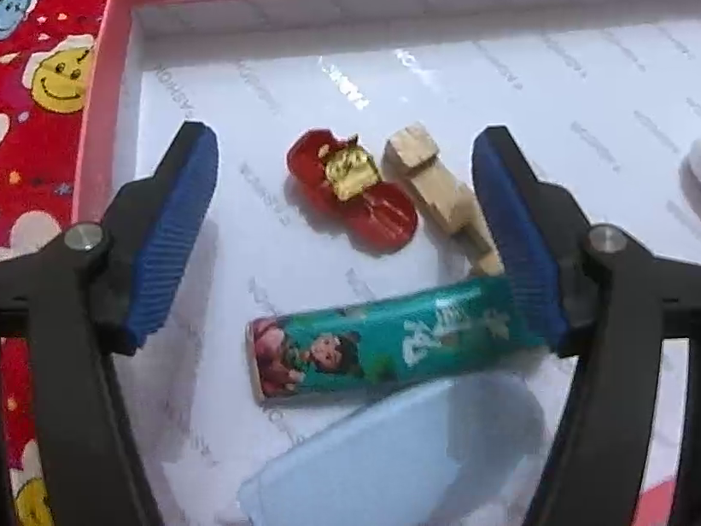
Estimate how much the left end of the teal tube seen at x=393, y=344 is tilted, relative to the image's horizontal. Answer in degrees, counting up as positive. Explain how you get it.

Ends: left x=249, y=362; right x=533, y=308
Result: -11

